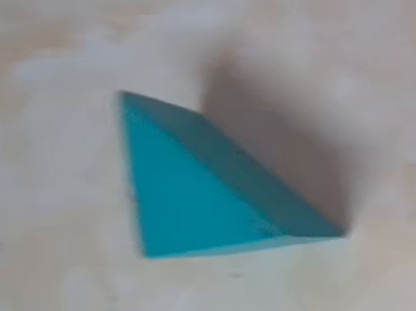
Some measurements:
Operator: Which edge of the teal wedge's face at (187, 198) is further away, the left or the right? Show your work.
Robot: Normal (right, down, forward): (-0.59, -0.11, -0.80)
Result: The left edge.
